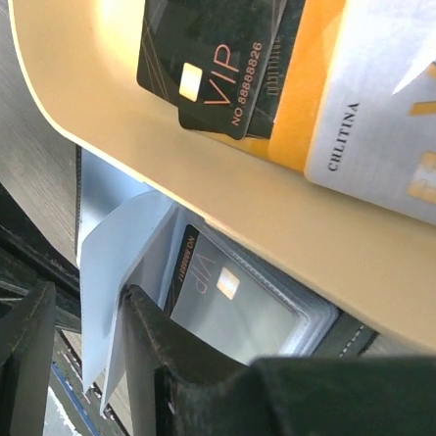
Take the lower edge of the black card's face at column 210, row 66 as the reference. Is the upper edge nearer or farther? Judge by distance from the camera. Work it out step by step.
Normal (right, down, forward): x=-0.67, y=0.31, z=-0.68
Result: Nearer
